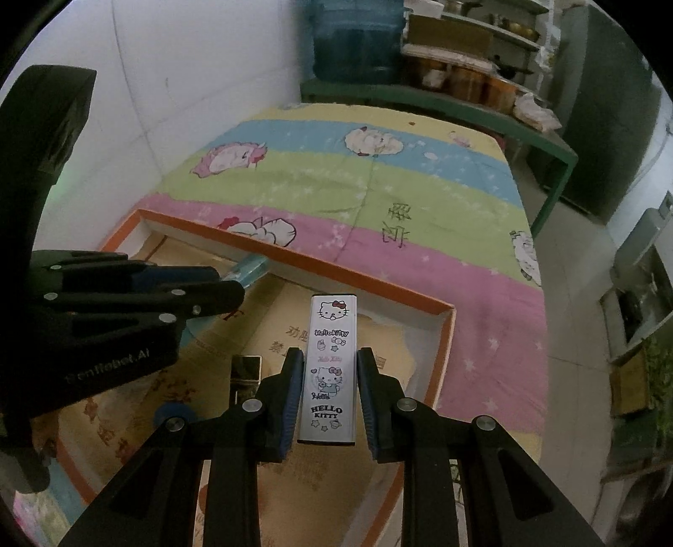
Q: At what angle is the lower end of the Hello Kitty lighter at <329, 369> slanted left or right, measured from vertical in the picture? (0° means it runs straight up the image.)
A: Left by 4 degrees
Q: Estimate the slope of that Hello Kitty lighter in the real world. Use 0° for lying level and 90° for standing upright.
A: 3 degrees
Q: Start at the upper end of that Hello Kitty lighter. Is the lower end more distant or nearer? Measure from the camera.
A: Nearer
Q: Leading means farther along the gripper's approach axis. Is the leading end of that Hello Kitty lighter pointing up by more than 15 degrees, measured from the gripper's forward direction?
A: Yes
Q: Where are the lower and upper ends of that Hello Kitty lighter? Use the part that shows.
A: <323, 444> and <334, 293>
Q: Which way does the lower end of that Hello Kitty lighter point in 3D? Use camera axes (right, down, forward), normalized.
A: (-0.05, 0.77, -0.64)
